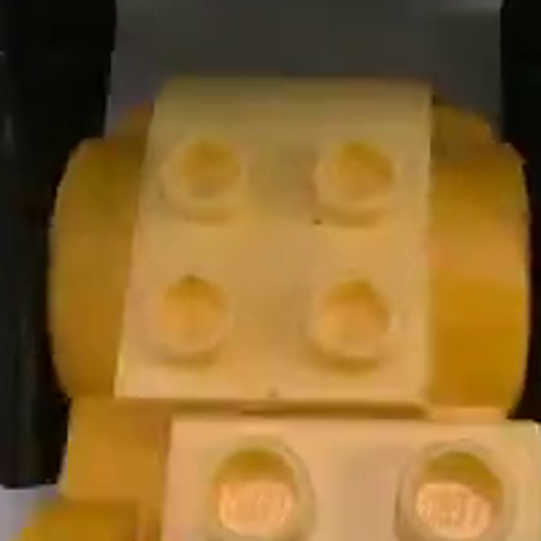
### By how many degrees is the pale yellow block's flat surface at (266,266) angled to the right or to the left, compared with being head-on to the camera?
Left by 5 degrees

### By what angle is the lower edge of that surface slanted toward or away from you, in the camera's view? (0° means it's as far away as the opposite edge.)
Toward by 25 degrees

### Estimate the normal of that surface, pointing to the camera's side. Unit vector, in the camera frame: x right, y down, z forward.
(-0.08, -0.41, -0.91)

